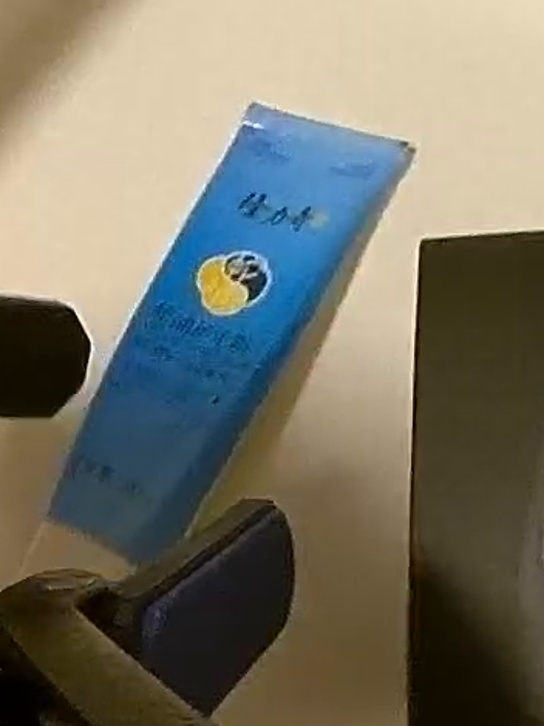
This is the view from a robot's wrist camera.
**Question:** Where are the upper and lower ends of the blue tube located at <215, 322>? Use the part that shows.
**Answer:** <347, 104> and <93, 545>

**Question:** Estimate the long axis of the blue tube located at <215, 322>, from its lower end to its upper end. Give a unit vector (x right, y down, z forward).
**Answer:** x=0.45, y=-0.81, z=0.36

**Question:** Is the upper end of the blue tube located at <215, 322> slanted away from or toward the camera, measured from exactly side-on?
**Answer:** Away.

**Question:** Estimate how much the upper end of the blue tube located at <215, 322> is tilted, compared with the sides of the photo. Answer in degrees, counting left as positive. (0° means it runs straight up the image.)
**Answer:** -30

